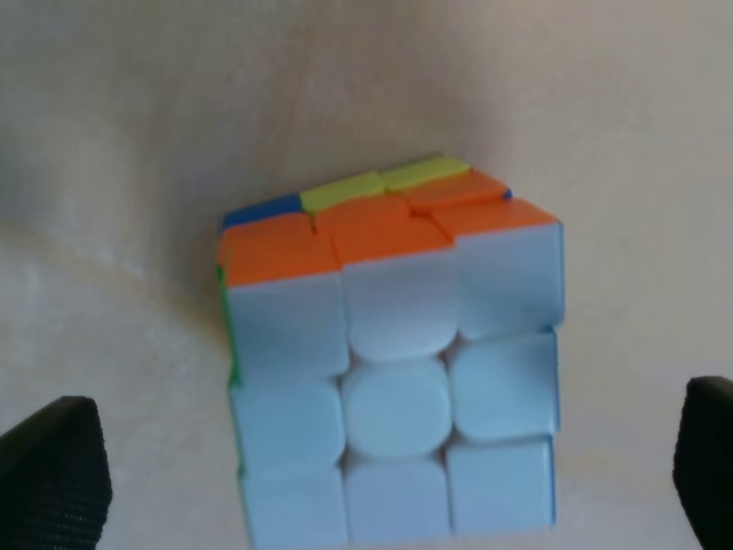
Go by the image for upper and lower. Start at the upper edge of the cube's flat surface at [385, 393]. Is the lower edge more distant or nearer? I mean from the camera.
More distant.
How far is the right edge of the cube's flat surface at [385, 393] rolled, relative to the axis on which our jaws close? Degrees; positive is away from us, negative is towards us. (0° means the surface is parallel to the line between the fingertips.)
4
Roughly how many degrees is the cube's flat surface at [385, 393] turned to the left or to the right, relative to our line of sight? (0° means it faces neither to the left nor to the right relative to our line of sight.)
Right by 7°.
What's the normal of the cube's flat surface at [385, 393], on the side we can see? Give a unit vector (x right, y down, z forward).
x=0.08, y=0.32, z=-0.94
